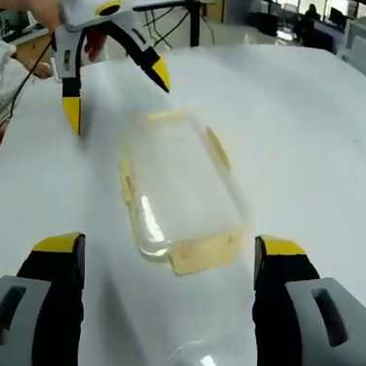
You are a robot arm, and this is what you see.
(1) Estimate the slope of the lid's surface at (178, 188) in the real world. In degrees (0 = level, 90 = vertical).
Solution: 0 degrees
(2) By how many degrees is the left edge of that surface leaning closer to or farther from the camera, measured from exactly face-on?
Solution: 1 degree closer
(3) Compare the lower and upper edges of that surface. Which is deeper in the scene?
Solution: upper
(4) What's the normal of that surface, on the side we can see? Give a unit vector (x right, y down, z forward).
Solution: (0.03, -0.57, -0.82)
